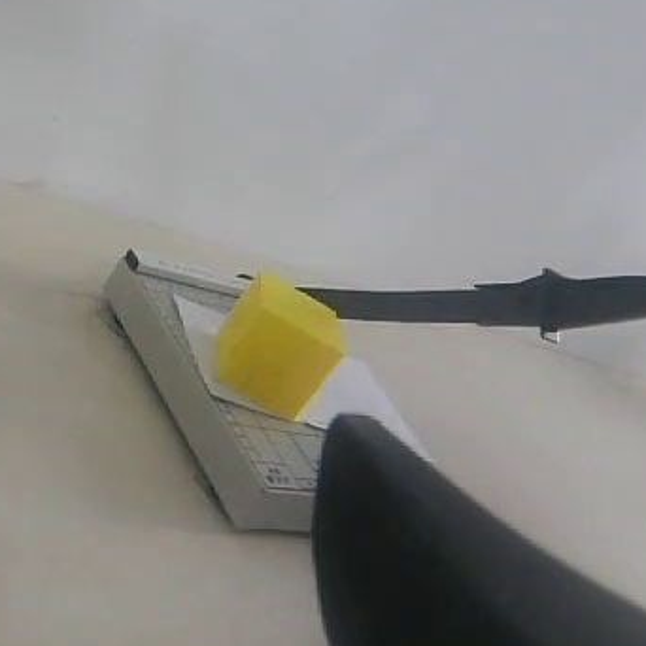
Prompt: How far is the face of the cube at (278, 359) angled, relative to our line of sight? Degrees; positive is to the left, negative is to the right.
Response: 4

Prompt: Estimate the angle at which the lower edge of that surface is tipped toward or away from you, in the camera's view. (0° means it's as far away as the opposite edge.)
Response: 27° away from me.

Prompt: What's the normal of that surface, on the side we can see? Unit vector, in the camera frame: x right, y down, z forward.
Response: (-0.01, 0.41, -0.91)

